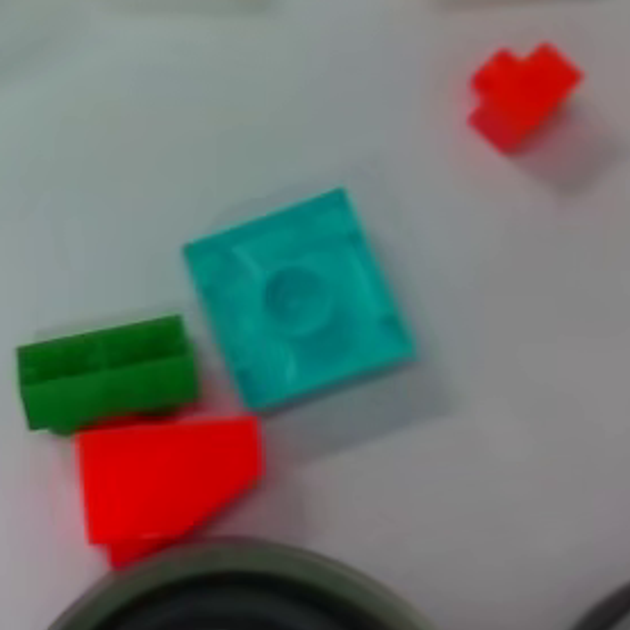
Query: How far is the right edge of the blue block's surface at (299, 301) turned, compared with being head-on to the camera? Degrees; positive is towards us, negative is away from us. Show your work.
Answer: Normal (right, down, forward): [0.07, -0.13, -0.99]
Result: -4
